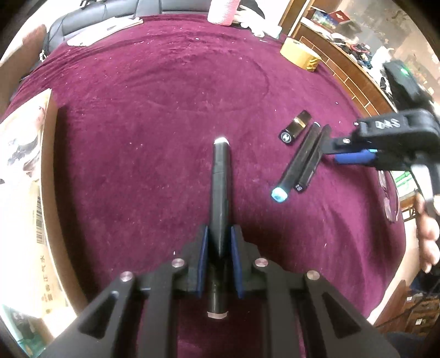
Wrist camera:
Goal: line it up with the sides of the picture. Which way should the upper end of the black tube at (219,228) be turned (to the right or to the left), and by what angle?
Turn it to the left by 2°.
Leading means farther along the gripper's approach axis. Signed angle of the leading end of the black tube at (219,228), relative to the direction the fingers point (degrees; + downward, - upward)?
-48
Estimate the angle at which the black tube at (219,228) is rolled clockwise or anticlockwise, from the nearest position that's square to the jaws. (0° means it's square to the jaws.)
Clockwise by 3°.
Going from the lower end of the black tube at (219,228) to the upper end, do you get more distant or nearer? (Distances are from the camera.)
More distant.
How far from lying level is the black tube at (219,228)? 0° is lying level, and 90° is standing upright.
4°.
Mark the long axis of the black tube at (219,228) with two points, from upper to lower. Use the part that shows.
(223,137) and (216,317)
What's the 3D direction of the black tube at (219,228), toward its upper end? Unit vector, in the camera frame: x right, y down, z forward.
(0.04, -0.88, 0.48)
